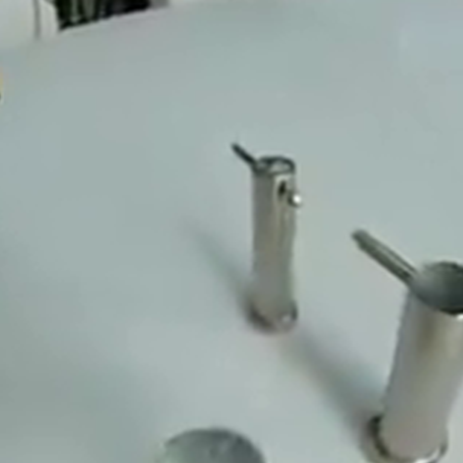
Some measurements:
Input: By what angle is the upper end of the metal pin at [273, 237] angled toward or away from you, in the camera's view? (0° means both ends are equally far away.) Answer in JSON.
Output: {"direction": "toward", "degrees": 37}
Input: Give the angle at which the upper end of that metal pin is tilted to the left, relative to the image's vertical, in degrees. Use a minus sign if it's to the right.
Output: -1
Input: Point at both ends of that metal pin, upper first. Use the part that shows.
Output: [274, 144] and [271, 330]
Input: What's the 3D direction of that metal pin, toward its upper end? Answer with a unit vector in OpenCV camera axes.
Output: (-0.03, -0.81, -0.58)
